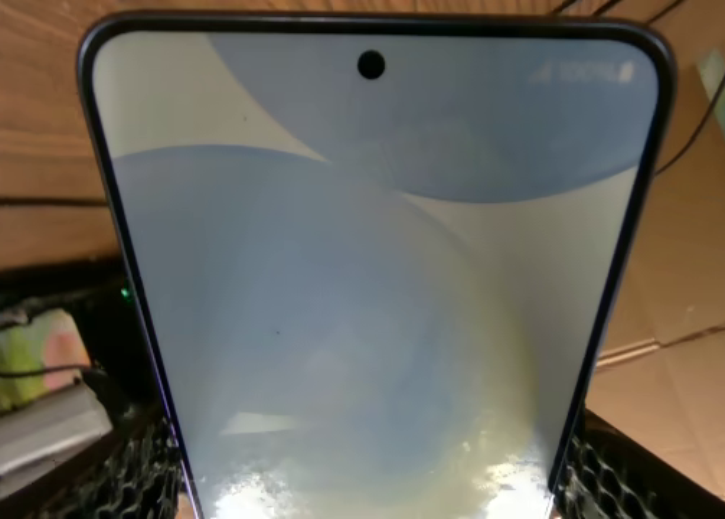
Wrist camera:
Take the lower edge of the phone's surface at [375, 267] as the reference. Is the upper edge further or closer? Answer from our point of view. Closer.
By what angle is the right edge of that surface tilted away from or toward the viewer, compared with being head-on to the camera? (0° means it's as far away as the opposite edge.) Toward by 1 degree.
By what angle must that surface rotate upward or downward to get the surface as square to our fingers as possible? 0 degrees.
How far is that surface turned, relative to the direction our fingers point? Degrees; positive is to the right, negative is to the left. 0
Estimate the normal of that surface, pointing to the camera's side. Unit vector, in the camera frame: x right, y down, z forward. (-0.04, 0.44, -0.90)
